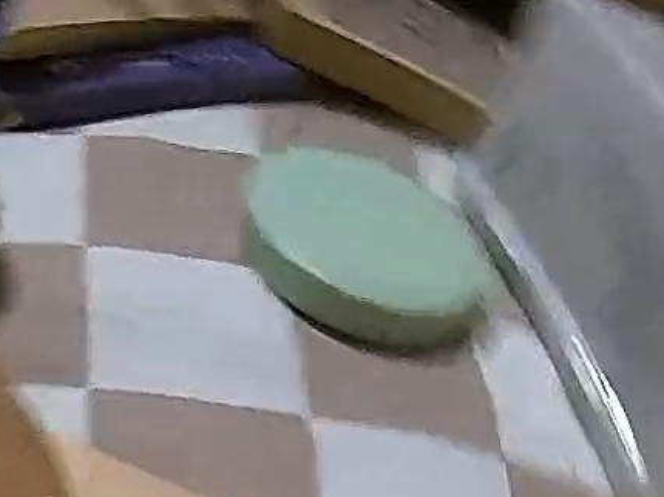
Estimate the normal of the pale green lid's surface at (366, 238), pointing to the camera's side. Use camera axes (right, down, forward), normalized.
x=0.30, y=-0.71, z=-0.63
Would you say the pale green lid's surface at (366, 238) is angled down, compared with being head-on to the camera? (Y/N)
N
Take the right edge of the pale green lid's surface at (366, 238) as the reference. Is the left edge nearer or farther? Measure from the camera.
nearer
